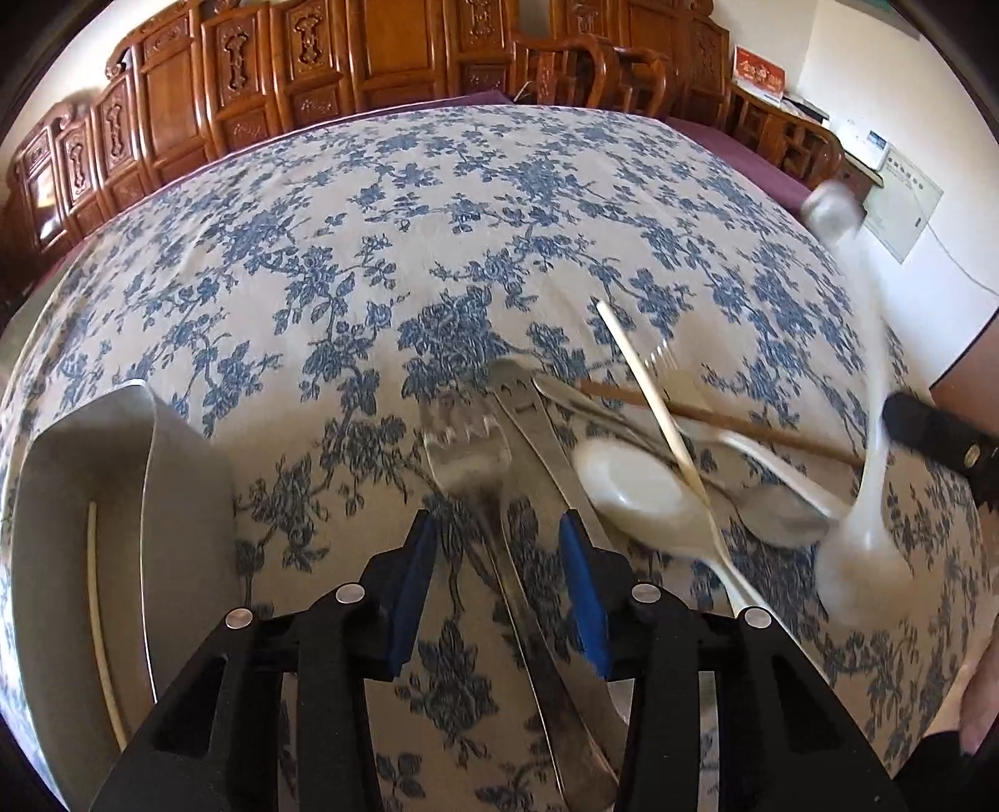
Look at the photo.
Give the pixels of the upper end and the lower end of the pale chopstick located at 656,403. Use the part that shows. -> 598,301 and 705,509
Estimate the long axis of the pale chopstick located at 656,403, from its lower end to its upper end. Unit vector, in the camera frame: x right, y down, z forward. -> [-0.23, -0.80, 0.56]
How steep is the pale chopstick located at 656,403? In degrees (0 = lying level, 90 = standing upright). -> 3°
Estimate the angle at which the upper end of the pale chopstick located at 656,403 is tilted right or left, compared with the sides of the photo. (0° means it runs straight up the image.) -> 27° left
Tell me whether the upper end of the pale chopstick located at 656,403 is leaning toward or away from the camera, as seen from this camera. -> away
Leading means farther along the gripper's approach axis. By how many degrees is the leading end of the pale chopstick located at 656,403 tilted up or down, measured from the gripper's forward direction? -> 43° up
